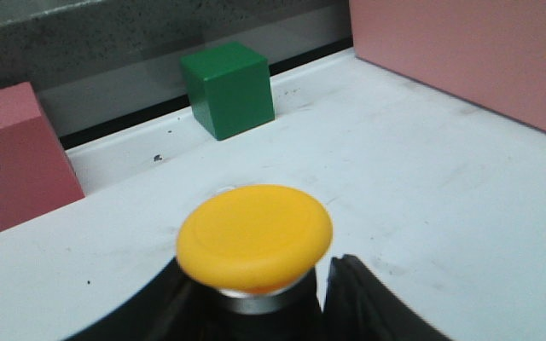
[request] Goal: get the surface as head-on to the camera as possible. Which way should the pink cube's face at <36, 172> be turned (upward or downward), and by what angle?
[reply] Turn it upward by 28 degrees
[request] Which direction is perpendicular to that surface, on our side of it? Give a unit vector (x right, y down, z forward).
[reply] (0.51, 0.47, -0.72)
